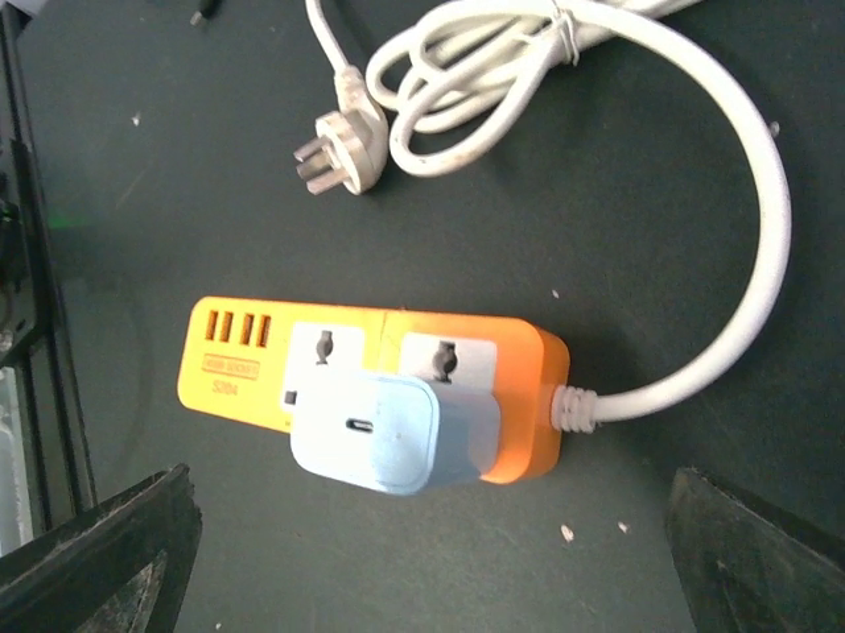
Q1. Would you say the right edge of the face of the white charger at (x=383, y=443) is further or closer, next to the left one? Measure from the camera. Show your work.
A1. Normal (right, down, forward): x=-0.46, y=-0.21, z=-0.86
Result: closer

